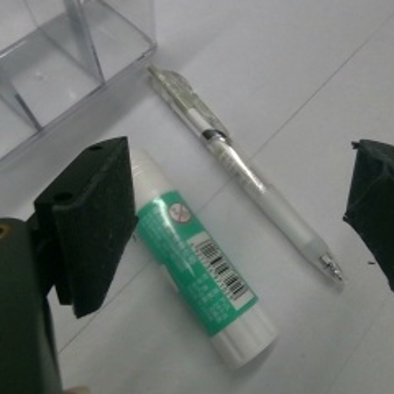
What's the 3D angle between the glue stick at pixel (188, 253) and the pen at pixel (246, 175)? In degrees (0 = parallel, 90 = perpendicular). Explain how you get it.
Ends: upper (126, 153); lower (254, 358)
Axis, lower to upper (right, down, forward): x=-0.53, y=-0.80, z=0.29
Other ends: upper (150, 67); lower (343, 284)
Other axis, lower to upper: x=-0.61, y=-0.74, z=0.28
Result: 6°

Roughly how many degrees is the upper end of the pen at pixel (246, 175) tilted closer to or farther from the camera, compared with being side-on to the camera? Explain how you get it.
Ends: upper (150, 67); lower (343, 284)
Axis, lower to upper (right, down, forward): x=-0.61, y=-0.74, z=0.28
Result: 16° farther

